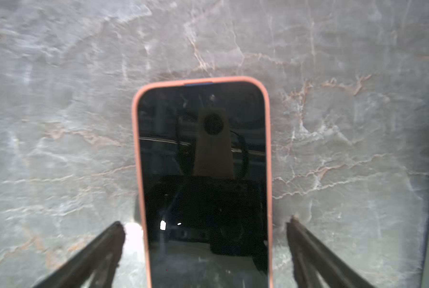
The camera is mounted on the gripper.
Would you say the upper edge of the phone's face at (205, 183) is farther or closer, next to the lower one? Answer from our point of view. Closer
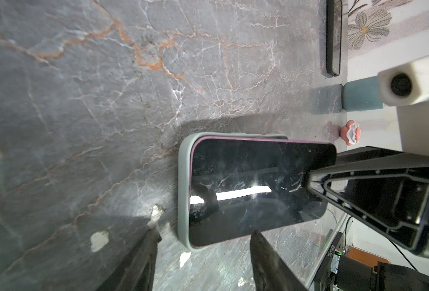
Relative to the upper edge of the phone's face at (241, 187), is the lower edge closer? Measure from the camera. No
